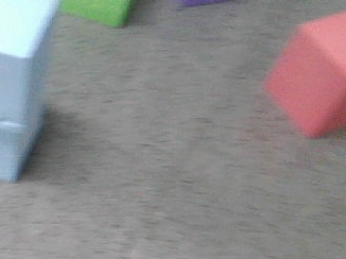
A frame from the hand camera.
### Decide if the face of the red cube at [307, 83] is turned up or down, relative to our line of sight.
down

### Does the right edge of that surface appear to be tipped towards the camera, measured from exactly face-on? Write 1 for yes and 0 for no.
1

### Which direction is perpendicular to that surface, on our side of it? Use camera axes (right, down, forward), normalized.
(-0.84, 0.23, -0.49)

